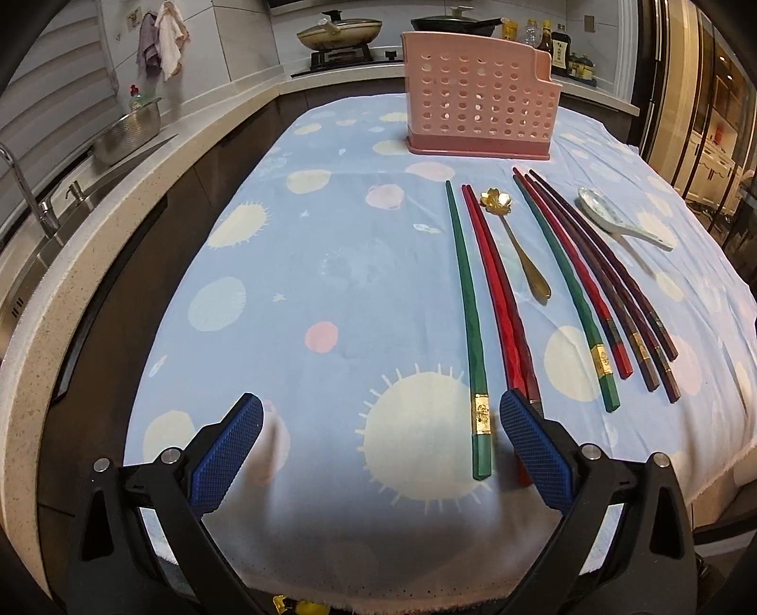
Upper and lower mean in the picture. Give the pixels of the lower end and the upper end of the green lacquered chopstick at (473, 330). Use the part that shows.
(481, 479) and (447, 181)

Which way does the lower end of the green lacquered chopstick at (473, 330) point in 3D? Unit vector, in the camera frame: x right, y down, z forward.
x=-0.08, y=0.79, z=-0.61

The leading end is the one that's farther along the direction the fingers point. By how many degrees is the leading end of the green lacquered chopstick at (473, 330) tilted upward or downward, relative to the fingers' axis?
37 deg up

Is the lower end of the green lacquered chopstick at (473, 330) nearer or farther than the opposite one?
Nearer

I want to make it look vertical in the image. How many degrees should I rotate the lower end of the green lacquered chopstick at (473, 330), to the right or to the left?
Turn it 7 deg left

